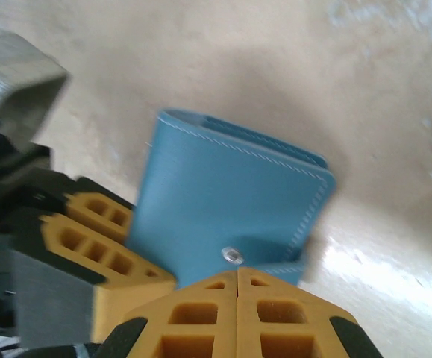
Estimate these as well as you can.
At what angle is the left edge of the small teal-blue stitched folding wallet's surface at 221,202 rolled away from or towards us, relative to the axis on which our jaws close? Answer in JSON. {"direction": "away", "degrees": 5}
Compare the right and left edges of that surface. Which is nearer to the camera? the right edge
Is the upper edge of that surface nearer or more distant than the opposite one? nearer
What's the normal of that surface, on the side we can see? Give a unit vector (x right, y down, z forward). [-0.16, 0.40, -0.90]
